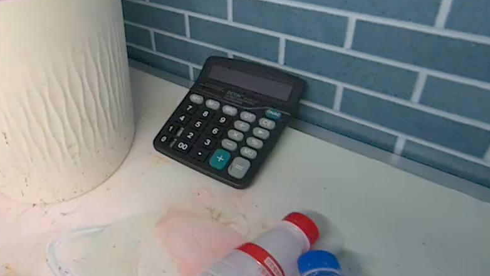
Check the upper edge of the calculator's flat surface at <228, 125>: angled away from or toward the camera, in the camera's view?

Away.

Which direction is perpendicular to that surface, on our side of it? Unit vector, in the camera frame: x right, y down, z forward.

x=-0.05, y=-0.58, z=-0.81

